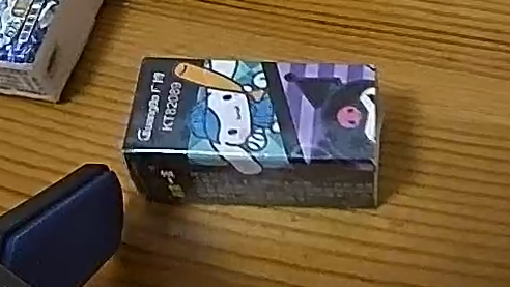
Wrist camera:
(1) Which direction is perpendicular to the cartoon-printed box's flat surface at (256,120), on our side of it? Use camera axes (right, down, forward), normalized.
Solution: [-0.14, -0.56, -0.82]
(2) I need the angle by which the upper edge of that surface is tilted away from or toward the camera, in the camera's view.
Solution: away by 36 deg
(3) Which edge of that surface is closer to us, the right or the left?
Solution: right
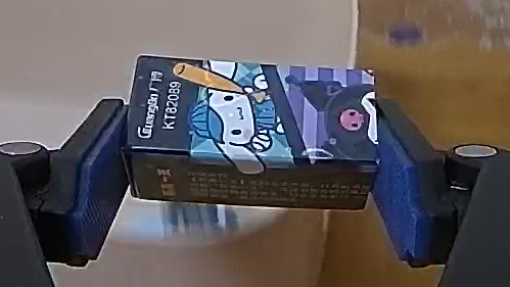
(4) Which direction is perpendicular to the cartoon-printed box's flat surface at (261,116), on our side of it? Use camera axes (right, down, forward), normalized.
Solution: [0.03, -0.61, -0.79]
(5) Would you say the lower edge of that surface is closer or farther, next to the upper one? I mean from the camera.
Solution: closer
